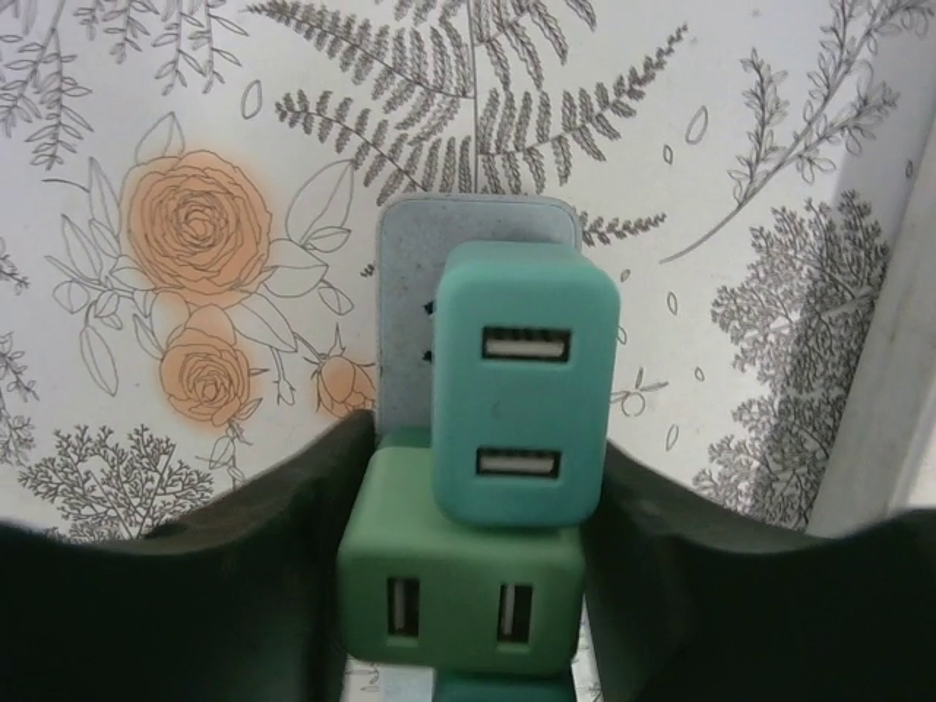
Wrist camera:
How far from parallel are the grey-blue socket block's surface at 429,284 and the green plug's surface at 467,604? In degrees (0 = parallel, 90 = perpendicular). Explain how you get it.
Normal (right, down, forward): x=-0.04, y=0.25, z=-0.97
Other normal: x=-0.03, y=0.27, z=-0.96
Result: 1 degree
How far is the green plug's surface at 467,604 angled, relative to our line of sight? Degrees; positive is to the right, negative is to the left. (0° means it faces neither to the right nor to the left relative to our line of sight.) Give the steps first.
Normal (right, down, forward): x=-0.03, y=0.27, z=-0.96
Result: -2
